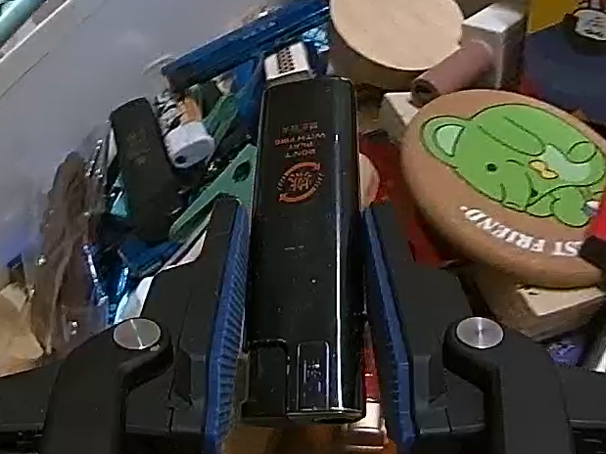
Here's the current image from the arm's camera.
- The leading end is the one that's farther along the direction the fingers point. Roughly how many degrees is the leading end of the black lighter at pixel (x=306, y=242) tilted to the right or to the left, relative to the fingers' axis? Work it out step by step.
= Ends: upper (x=309, y=57); lower (x=301, y=425)
Axis, lower to upper (right, down, forward): x=0.02, y=-0.92, z=0.39
Fingers: x=0.00, y=-0.50, z=0.87
Result: Right by 2 degrees
